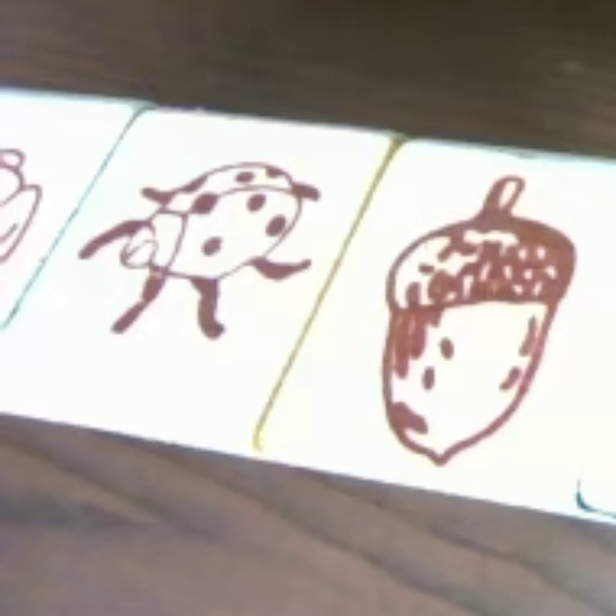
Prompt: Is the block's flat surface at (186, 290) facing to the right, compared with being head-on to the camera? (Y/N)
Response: N

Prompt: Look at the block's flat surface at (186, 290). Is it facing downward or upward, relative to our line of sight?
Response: up

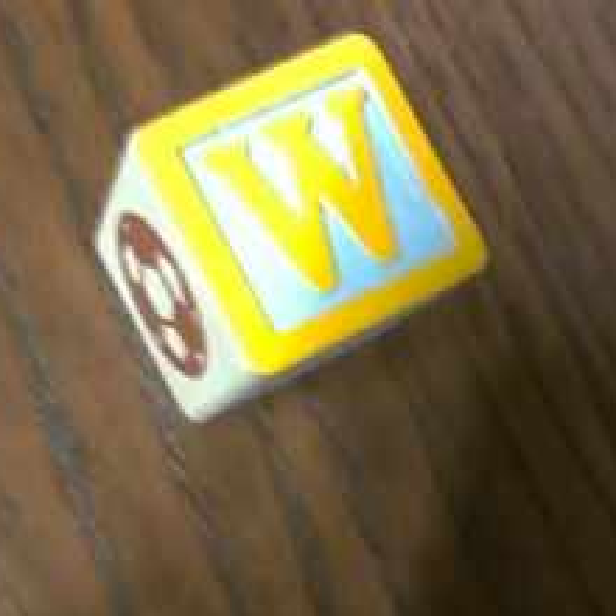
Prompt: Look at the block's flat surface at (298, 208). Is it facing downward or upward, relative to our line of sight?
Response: up

